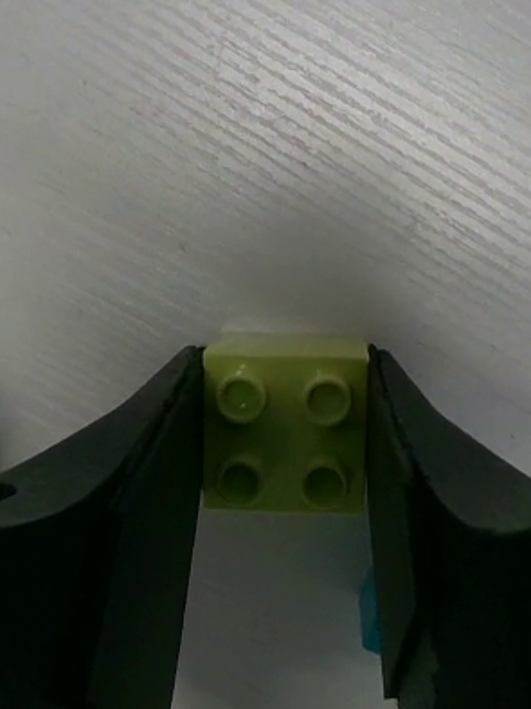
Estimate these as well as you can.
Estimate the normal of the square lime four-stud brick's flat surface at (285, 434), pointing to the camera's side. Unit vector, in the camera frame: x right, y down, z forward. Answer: (-0.04, 0.18, -0.98)
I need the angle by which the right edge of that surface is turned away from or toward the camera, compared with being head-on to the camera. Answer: Toward the camera by 1°.
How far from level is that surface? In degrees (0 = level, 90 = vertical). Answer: 3°.
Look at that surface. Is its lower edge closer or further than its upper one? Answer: Further.
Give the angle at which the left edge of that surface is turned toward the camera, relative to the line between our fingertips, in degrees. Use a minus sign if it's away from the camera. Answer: 2
